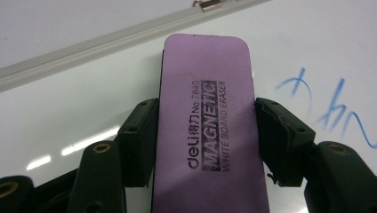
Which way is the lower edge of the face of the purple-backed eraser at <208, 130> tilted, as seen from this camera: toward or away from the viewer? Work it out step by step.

Normal (right, down, forward): x=0.06, y=-0.38, z=-0.92
Result: toward

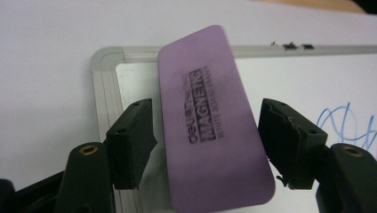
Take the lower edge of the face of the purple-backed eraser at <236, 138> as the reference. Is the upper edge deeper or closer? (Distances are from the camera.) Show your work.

Normal (right, down, forward): x=-0.15, y=-0.40, z=-0.91
Result: deeper

